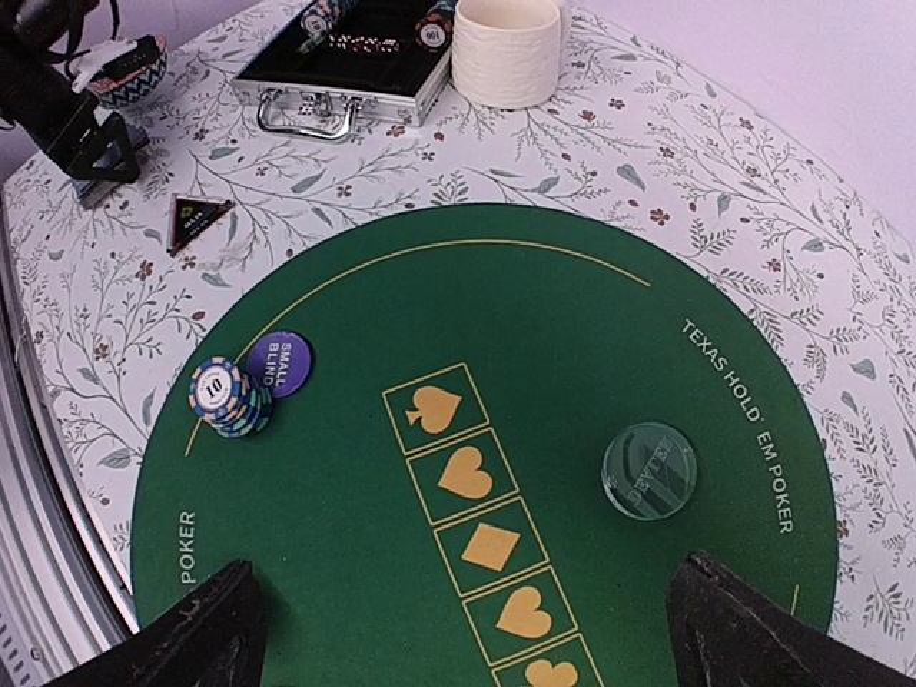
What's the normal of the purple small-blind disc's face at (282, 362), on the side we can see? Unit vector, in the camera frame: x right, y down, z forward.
(-0.04, -0.38, -0.92)
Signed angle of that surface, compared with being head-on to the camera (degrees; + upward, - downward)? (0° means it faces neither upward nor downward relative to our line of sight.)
22
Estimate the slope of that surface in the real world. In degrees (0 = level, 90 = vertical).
2 deg
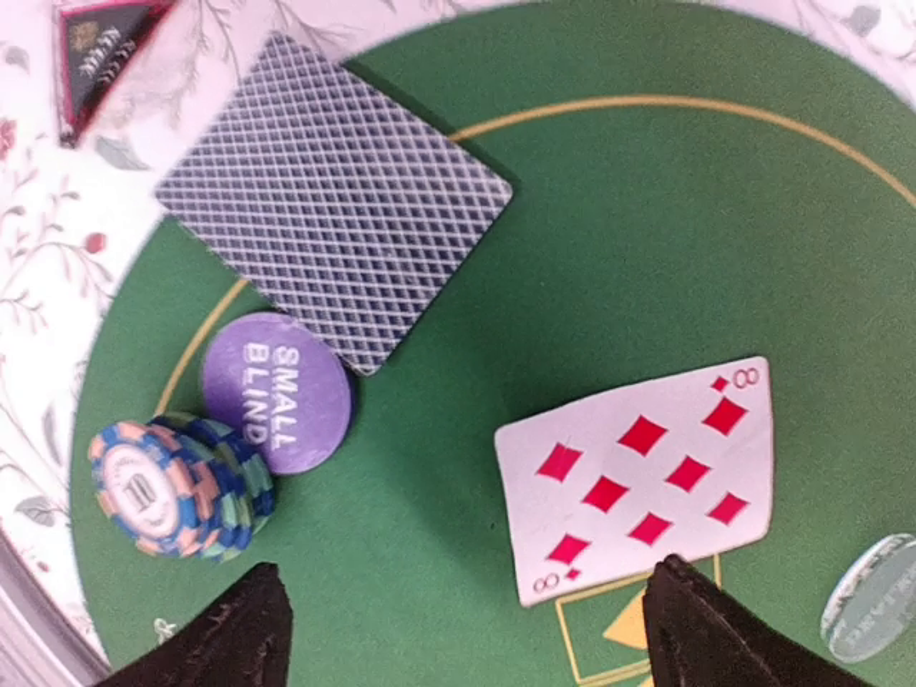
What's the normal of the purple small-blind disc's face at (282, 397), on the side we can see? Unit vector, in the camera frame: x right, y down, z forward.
(-0.06, 0.13, -0.99)
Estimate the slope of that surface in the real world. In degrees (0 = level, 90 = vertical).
0 deg
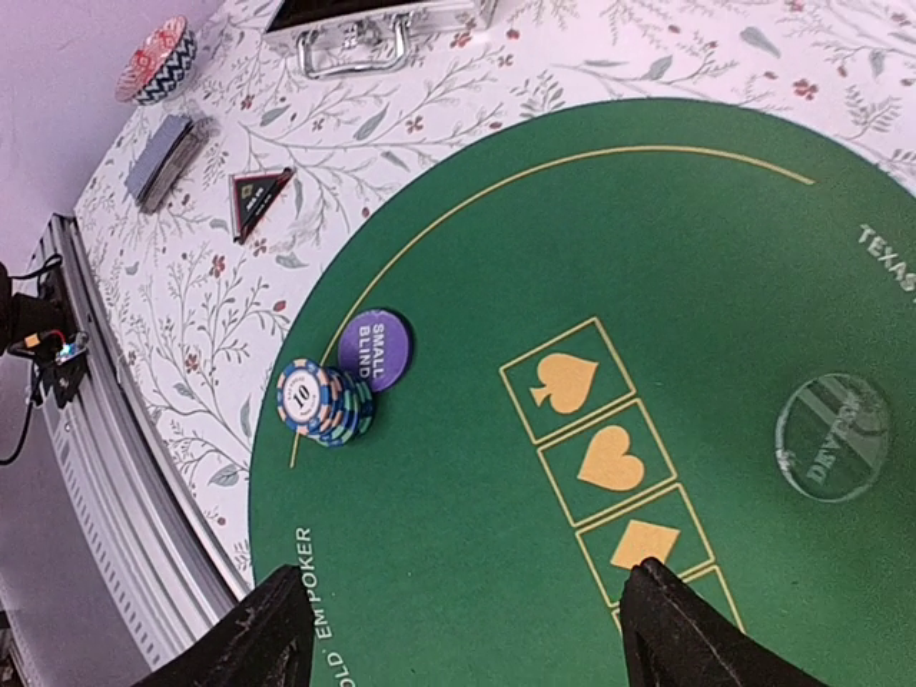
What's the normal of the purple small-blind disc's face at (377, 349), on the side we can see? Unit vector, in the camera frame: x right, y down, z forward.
(-0.35, -0.18, -0.92)
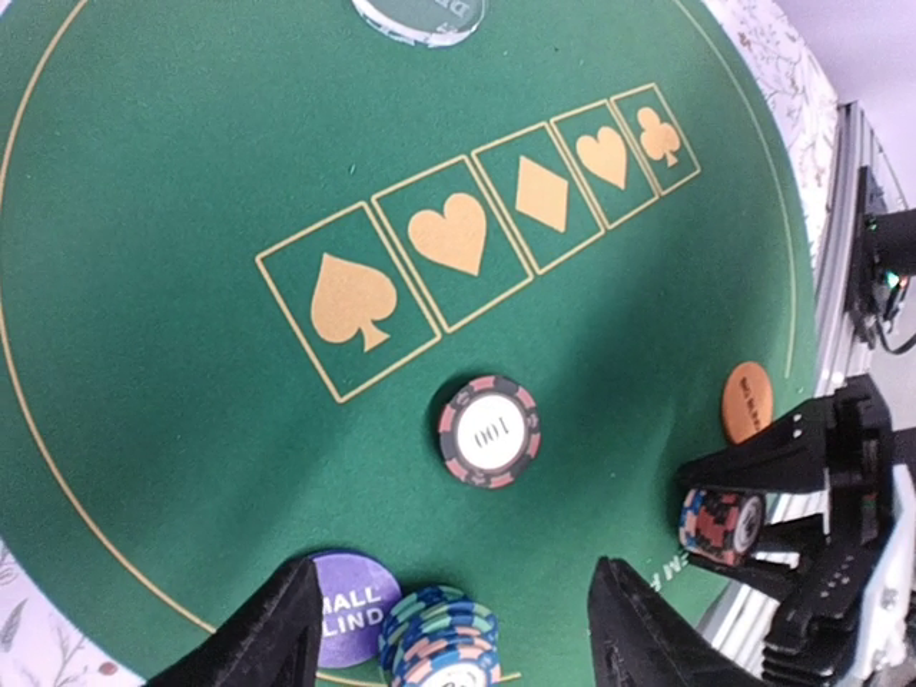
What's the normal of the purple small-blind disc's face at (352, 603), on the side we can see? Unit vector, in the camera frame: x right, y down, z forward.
(0.40, -0.06, -0.92)
